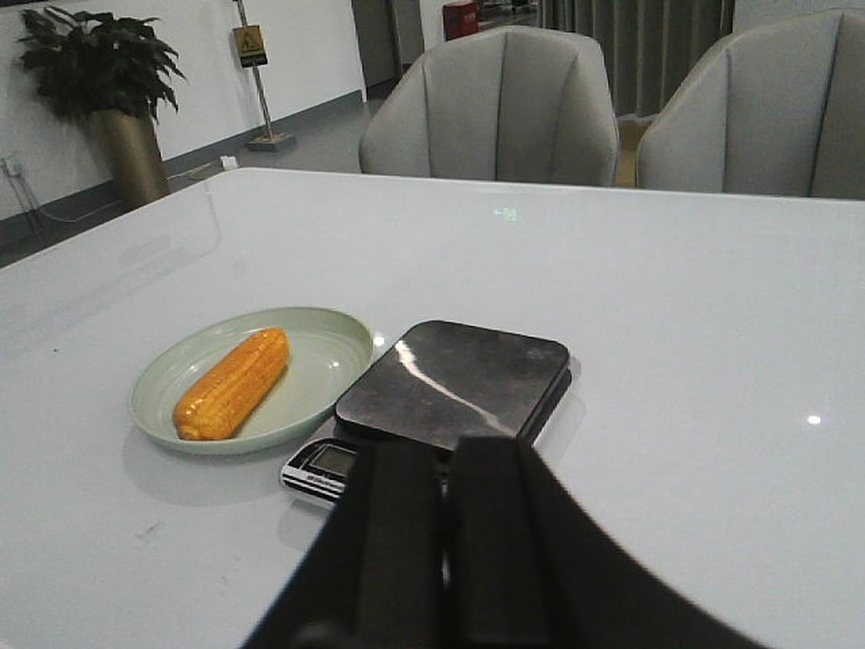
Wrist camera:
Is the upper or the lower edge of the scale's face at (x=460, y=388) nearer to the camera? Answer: lower
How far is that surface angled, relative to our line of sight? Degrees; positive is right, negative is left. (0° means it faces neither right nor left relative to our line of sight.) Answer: -9
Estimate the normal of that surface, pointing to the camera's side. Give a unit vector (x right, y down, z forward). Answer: x=-0.12, y=-0.86, z=-0.50
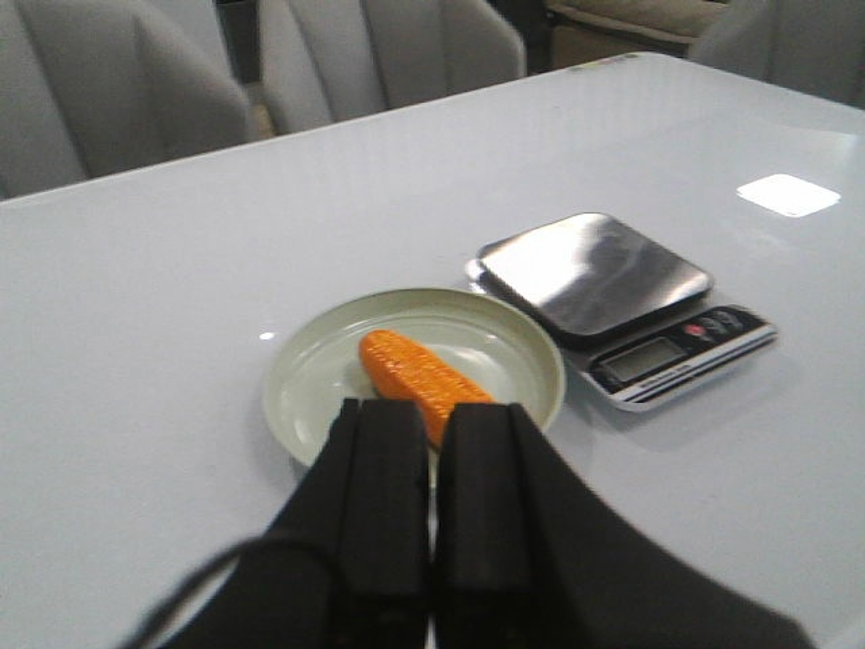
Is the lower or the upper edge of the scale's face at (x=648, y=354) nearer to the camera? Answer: lower
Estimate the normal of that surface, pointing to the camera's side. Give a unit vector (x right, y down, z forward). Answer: x=-0.01, y=-0.74, z=-0.67
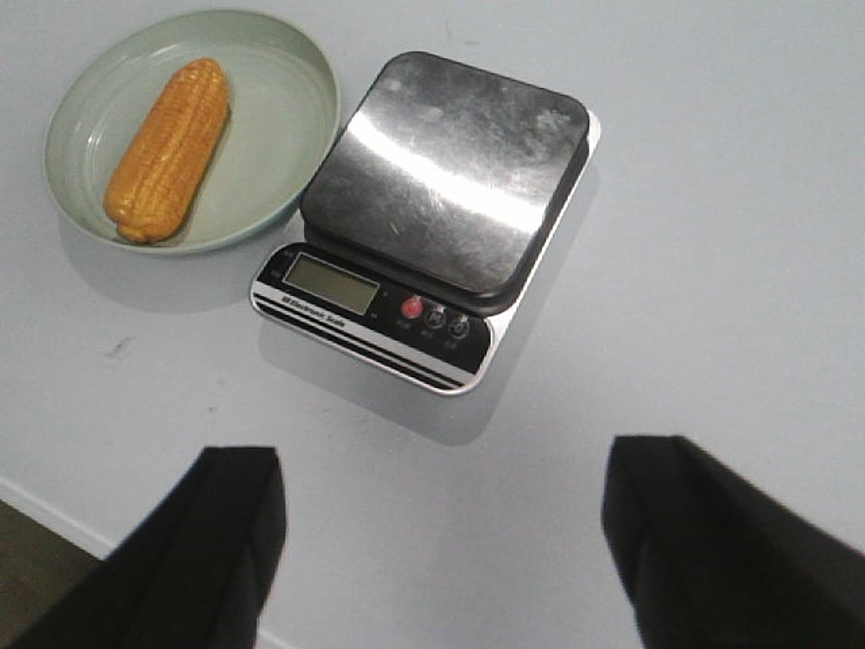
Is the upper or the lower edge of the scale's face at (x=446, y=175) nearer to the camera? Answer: lower
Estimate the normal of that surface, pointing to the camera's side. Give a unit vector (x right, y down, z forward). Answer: x=-0.09, y=-0.40, z=-0.91
